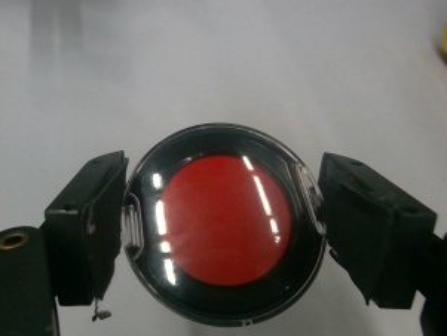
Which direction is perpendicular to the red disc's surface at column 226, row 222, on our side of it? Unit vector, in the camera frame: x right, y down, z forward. [0.06, -0.45, -0.89]
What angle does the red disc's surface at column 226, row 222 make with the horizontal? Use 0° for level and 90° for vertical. 5°
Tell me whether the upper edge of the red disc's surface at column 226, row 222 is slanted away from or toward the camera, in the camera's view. away from the camera
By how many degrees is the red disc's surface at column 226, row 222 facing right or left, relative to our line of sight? right by 4°
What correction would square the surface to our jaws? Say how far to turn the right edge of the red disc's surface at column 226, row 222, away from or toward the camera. turn it away from the camera by 2°
